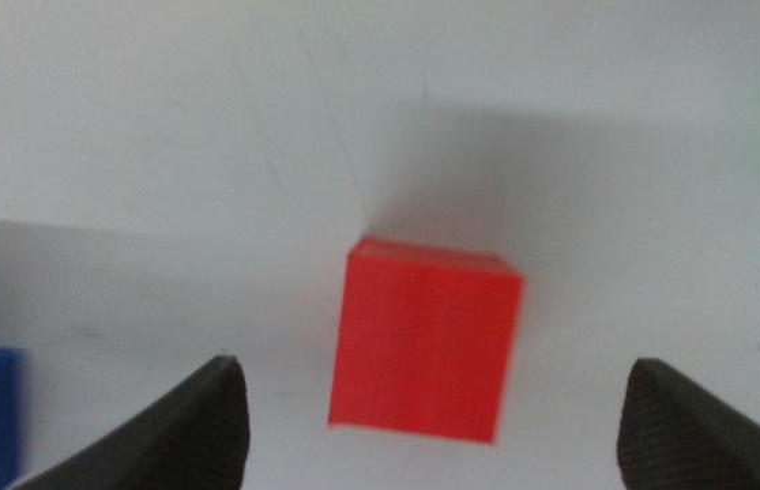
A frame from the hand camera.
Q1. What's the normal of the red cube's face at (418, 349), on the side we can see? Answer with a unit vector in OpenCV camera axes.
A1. x=0.02, y=0.16, z=-0.99

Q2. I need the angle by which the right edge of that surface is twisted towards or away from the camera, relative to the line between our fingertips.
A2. away from the camera by 3 deg

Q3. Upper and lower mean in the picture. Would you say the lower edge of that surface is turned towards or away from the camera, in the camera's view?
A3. away from the camera

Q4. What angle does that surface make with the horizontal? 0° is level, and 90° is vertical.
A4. 4 deg

